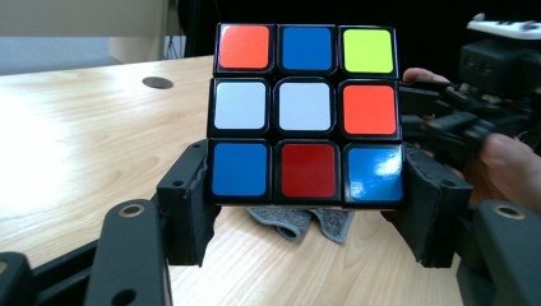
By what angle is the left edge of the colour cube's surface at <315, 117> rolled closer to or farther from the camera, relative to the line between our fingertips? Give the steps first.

Normal (right, down, forward): x=-0.06, y=-0.16, z=-0.99
Line between the fingertips: x=1.00, y=0.00, z=0.00
Result: 4° farther

